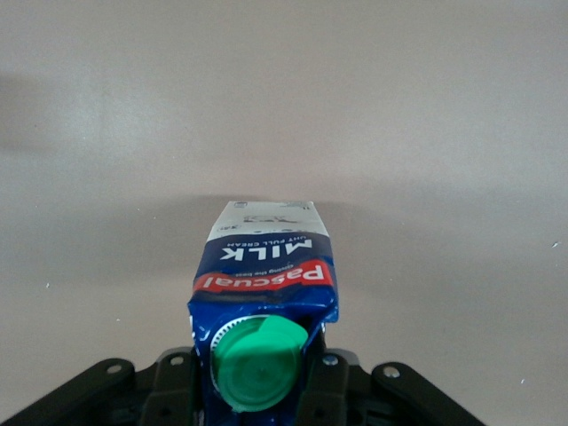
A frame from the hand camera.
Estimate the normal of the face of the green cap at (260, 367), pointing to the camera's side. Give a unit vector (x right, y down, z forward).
(0.09, 0.05, -0.99)
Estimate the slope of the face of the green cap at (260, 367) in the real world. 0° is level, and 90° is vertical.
6 deg
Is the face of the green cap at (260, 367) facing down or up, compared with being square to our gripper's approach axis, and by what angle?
Up by 2 deg
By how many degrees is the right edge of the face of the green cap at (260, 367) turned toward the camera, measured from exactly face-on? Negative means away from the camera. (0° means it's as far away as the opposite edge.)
-2
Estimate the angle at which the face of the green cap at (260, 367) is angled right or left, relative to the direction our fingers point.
Right by 6 deg
